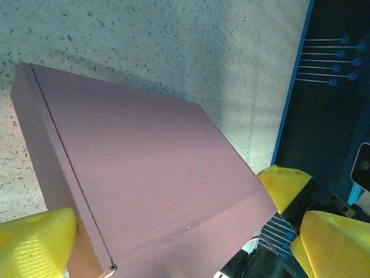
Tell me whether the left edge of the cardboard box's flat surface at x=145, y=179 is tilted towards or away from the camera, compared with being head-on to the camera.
Towards the camera.
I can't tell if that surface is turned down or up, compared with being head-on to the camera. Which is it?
Up.
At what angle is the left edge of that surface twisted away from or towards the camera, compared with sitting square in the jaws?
Towards the camera by 35°.
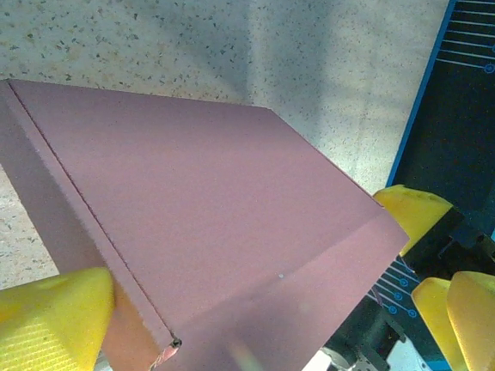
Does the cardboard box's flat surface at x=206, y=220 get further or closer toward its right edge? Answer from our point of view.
Further.
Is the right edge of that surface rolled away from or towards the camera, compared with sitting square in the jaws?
Away from the camera.
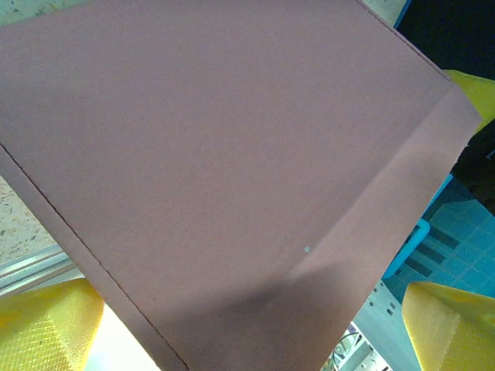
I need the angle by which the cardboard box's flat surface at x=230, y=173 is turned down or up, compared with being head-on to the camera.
Up by 25°.
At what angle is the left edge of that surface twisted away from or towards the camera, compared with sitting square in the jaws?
Towards the camera by 16°.
